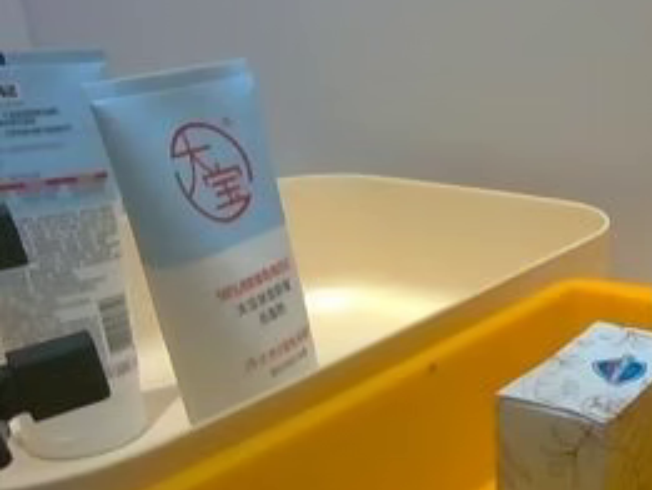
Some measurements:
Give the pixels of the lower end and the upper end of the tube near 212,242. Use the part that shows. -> 254,408 and 168,65
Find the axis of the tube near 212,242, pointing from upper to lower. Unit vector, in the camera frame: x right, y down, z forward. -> [0.18, 0.98, 0.08]
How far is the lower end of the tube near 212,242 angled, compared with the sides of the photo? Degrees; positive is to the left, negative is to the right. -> -14
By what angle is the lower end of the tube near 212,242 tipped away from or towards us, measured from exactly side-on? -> 4° away
